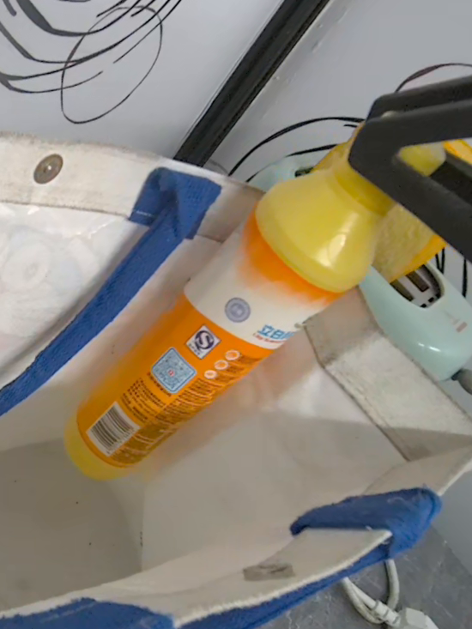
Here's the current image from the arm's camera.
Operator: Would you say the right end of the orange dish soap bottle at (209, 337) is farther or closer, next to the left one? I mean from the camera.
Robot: Closer.
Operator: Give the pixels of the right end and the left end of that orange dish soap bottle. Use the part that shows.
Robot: (373, 178) and (76, 465)
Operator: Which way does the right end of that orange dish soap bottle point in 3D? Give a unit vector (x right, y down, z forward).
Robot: [0.64, -0.62, -0.45]
